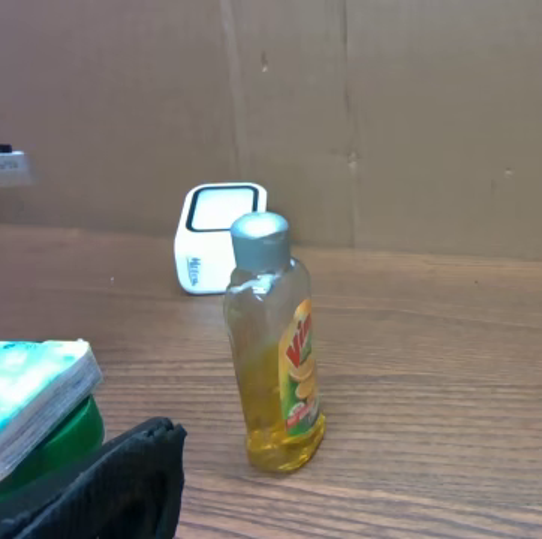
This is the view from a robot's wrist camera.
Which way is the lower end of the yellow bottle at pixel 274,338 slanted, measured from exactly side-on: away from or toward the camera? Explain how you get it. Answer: Ends: lower 291,470; upper 259,212
Axis, upper to lower (right, down, forward): [0.11, 0.93, 0.34]
Result: Away
